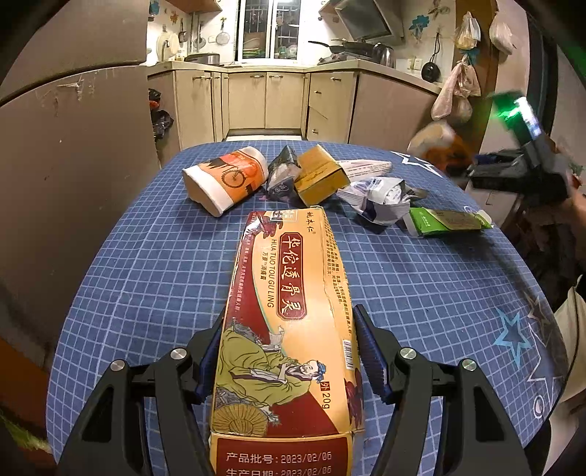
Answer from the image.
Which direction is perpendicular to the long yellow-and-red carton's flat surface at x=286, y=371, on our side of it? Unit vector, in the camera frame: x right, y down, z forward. [0.11, -0.80, -0.58]
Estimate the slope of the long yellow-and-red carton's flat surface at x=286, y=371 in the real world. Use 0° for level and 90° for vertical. 6 degrees
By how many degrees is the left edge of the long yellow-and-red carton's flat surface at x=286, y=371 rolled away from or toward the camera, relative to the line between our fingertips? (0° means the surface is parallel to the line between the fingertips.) toward the camera by 6 degrees
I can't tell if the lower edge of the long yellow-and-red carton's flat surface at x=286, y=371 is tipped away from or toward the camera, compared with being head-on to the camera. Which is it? toward the camera
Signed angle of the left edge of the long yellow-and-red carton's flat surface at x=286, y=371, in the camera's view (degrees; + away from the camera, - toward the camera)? -5
